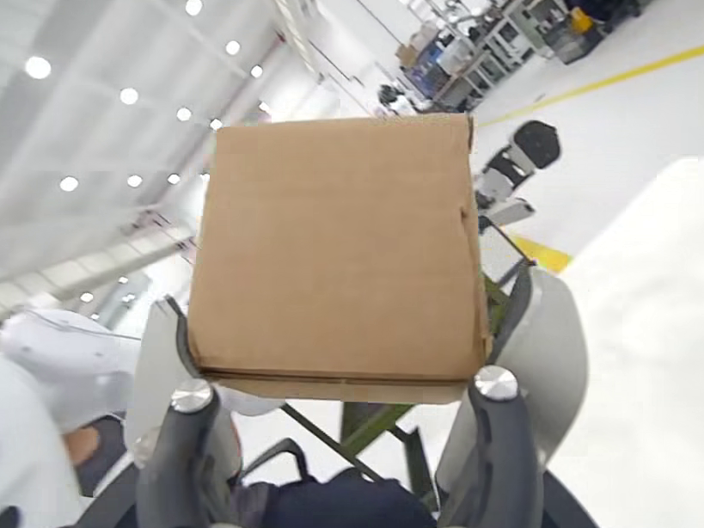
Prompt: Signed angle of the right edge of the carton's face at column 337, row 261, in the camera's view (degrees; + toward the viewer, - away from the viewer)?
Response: 7

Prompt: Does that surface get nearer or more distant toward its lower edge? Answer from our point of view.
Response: nearer

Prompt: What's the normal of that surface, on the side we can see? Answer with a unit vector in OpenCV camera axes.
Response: (-0.09, -0.37, -0.93)

